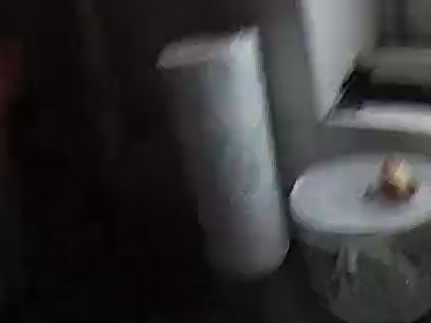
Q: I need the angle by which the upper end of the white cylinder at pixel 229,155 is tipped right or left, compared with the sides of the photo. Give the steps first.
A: Ends: upper 206,33; lower 256,276
Result: Left by 12 degrees.
